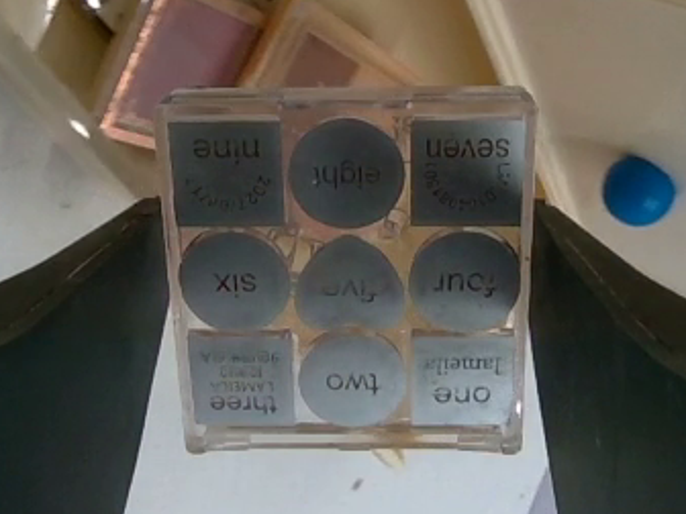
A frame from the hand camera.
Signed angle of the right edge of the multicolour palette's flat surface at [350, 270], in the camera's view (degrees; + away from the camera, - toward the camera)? -3
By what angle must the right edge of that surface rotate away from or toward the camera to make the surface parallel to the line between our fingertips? 0°
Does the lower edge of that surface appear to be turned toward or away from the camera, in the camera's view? away
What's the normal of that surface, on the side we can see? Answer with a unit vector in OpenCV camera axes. [-0.05, 0.29, -0.95]
